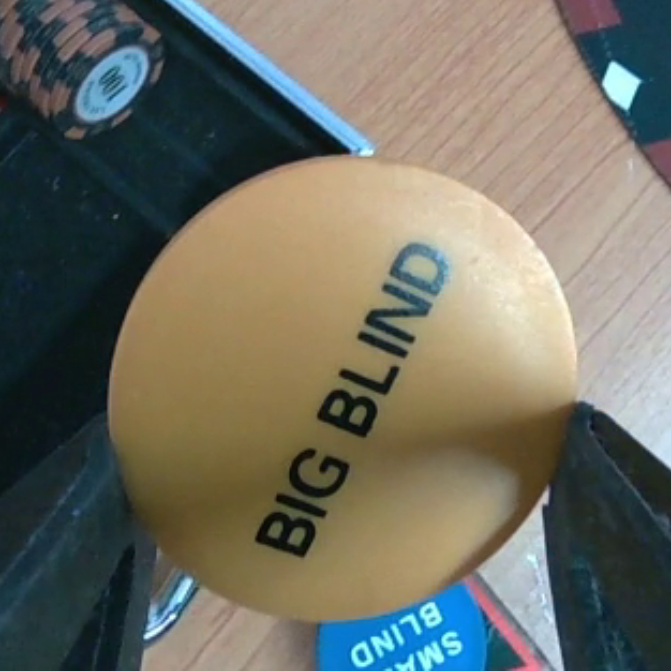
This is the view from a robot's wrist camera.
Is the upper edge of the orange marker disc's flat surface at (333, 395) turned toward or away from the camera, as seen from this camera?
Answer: Toward the camera.
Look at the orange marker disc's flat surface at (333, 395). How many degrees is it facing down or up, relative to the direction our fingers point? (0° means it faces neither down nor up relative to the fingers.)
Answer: 16° up.
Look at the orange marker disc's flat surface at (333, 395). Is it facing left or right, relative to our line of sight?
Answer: Right.
